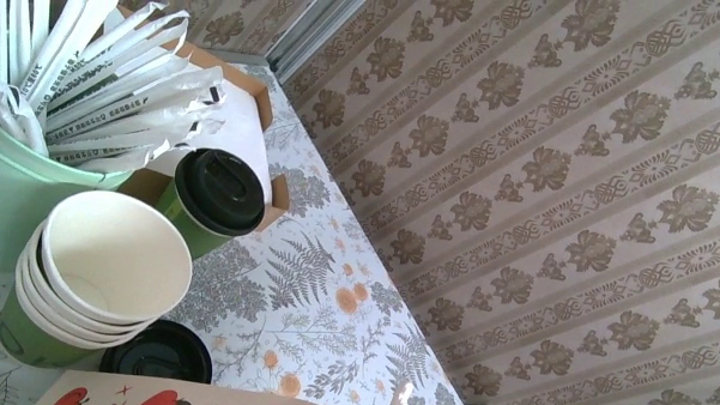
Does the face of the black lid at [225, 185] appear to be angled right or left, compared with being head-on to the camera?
Right.
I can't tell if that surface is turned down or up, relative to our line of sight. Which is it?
Up.
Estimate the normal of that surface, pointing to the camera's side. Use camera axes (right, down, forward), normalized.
(0.71, -0.46, -0.53)
